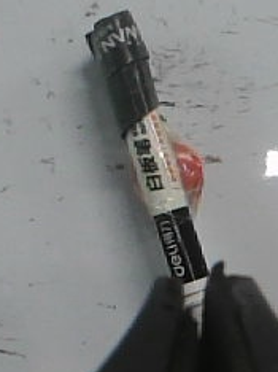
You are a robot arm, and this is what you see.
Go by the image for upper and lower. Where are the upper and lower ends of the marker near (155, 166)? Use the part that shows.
(108, 15) and (203, 316)

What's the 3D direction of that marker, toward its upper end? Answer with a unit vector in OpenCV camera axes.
[-0.30, -0.95, 0.07]

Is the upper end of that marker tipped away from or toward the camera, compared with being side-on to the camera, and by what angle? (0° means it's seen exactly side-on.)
5 degrees away.

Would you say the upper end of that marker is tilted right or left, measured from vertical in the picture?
Left.

